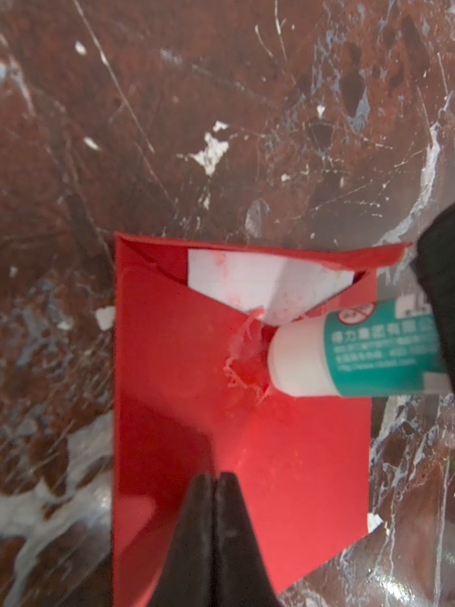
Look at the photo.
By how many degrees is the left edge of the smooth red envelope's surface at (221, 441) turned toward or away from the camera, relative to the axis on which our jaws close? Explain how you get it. Normal (right, down, forward): [0.60, 0.07, -0.79]
Line between the fingertips: [1.00, -0.01, 0.04]
Result: 35° toward
